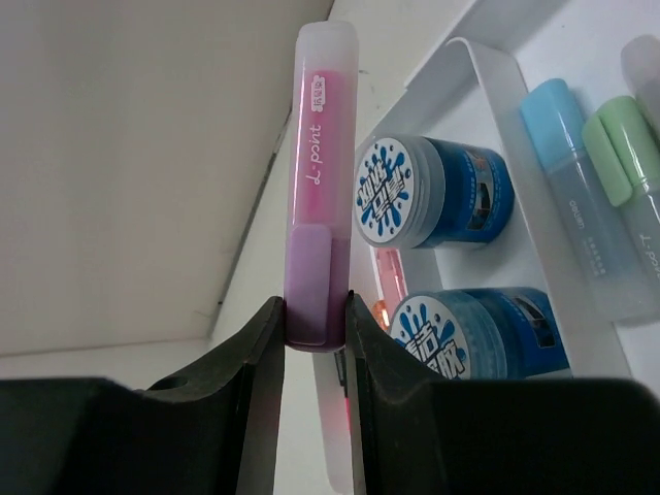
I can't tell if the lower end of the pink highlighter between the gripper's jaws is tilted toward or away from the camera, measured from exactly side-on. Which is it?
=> Toward the camera.
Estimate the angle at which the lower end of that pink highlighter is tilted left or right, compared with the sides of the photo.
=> Left by 3 degrees.
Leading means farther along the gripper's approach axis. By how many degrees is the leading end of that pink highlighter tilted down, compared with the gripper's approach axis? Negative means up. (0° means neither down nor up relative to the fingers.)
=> -34
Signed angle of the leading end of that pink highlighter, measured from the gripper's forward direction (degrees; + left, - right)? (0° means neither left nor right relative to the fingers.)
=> -4
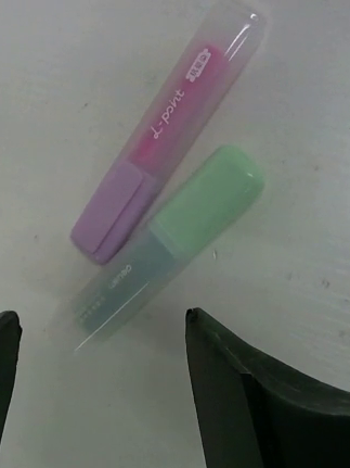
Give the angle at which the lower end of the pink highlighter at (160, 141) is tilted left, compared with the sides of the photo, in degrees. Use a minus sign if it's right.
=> 33
